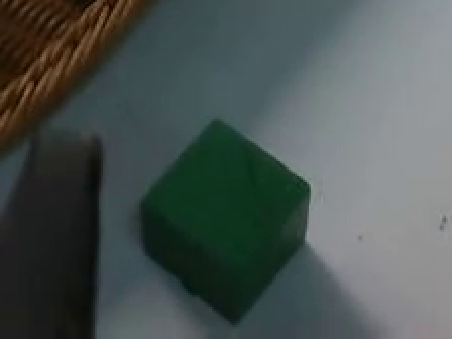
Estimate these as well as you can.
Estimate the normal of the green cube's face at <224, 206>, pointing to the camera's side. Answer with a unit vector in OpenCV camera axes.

(0.05, -0.46, -0.88)

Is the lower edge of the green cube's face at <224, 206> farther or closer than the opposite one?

closer

